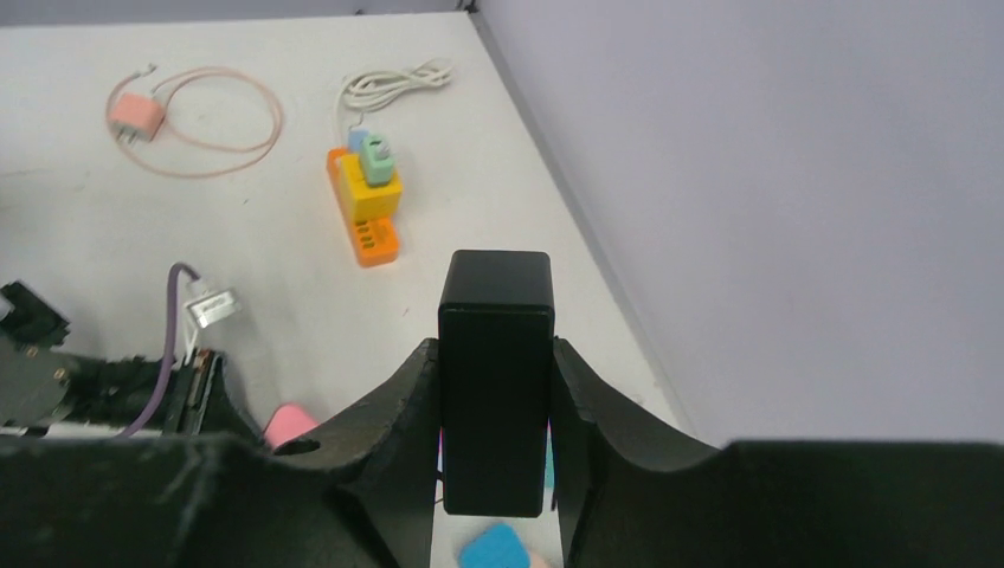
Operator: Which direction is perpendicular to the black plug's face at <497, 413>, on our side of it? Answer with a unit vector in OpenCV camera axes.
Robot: [-0.02, 0.34, -0.94]
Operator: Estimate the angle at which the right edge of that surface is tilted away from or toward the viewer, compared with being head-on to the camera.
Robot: 2° toward the viewer
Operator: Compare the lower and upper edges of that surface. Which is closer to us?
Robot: the upper edge
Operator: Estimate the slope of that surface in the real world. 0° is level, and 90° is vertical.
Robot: 47°
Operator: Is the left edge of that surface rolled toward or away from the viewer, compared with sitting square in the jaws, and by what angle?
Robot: 1° away from the viewer
